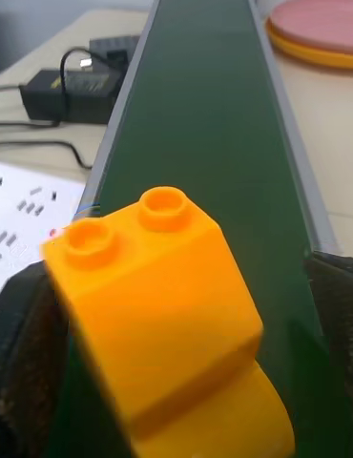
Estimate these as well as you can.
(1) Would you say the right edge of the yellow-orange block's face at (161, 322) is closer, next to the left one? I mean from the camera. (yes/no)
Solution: No.
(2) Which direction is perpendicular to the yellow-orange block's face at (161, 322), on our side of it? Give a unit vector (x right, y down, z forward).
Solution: x=0.30, y=-0.21, z=-0.93
